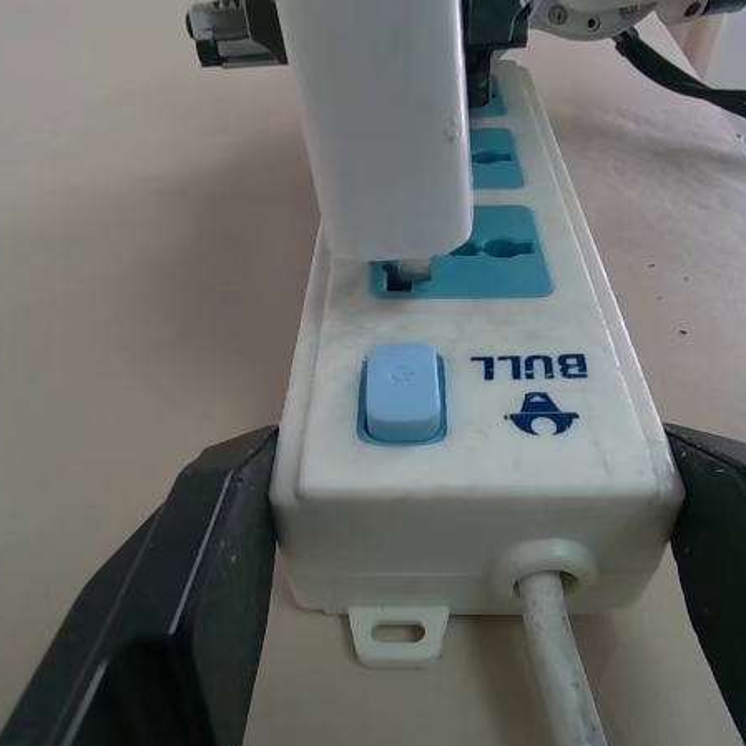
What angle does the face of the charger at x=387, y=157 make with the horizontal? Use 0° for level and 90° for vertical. 86 degrees
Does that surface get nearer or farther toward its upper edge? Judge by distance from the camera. nearer
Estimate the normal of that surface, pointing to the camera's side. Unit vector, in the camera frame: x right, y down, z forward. x=0.02, y=0.75, z=-0.66
